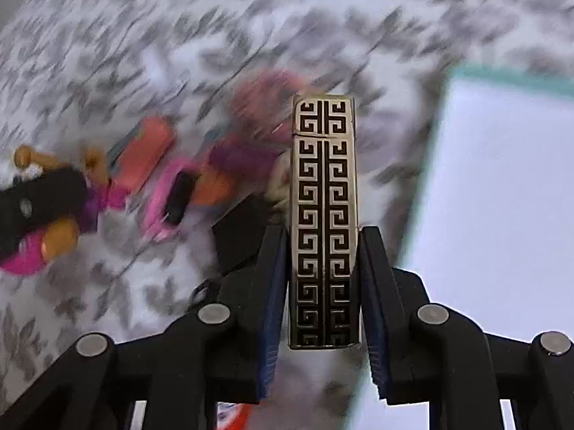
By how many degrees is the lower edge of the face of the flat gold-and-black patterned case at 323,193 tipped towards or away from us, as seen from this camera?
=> 12° towards
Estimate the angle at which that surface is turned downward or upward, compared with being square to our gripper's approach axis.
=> 36° up
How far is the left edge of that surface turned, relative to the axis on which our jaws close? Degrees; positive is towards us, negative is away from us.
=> 1
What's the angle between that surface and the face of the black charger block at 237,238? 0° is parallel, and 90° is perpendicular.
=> 44°
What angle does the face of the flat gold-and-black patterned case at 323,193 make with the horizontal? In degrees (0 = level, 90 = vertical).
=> 19°
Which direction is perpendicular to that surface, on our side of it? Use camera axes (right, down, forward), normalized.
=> x=-0.05, y=-0.15, z=-0.99
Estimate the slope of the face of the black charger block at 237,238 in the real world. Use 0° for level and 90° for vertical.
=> 32°
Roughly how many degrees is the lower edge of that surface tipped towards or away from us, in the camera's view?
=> 6° towards
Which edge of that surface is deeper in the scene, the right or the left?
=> left
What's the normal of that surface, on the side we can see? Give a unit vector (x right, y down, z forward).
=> x=-0.73, y=-0.09, z=-0.68
